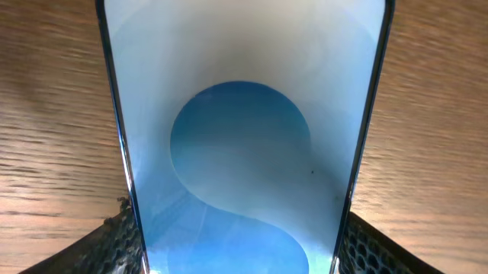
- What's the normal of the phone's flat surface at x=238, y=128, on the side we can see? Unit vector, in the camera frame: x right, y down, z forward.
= (0.00, 0.32, -0.95)
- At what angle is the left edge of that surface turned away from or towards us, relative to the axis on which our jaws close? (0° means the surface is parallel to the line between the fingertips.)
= 0°
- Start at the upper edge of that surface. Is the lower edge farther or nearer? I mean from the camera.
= Farther
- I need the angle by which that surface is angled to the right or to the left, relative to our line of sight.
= 1° to the left
